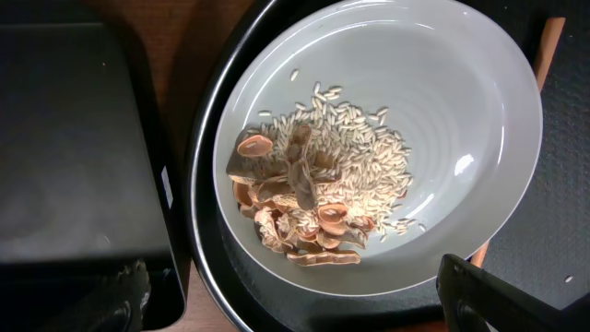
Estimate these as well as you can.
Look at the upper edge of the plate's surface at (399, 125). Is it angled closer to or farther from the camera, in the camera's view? closer to the camera
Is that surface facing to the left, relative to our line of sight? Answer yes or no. no
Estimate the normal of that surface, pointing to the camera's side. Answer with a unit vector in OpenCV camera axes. (0.08, 0.40, -0.91)
